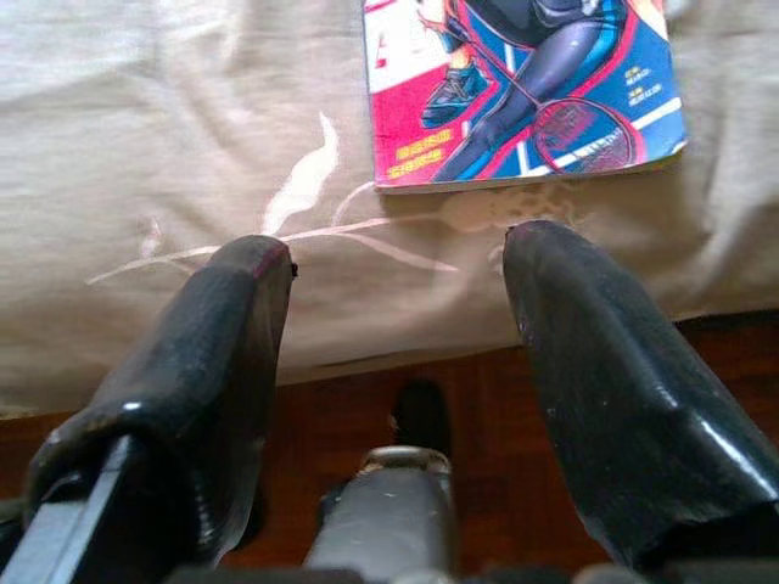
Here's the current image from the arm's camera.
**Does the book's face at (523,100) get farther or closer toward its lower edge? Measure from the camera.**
closer

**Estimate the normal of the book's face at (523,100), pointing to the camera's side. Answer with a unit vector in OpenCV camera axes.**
[-0.09, -0.08, -0.99]

